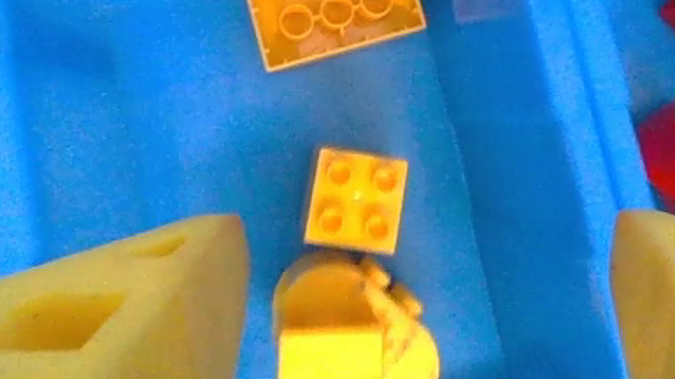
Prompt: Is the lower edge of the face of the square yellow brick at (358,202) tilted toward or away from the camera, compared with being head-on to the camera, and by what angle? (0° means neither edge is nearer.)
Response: 1° away from the camera

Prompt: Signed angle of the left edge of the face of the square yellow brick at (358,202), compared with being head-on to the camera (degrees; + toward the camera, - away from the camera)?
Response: 4

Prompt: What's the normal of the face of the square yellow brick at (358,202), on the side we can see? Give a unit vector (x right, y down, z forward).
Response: [0.04, 0.00, -1.00]

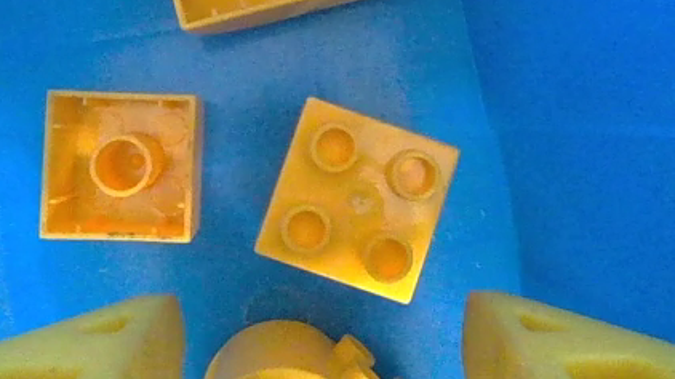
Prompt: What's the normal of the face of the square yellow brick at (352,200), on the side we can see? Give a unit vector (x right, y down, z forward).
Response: [0.01, 0.07, -1.00]

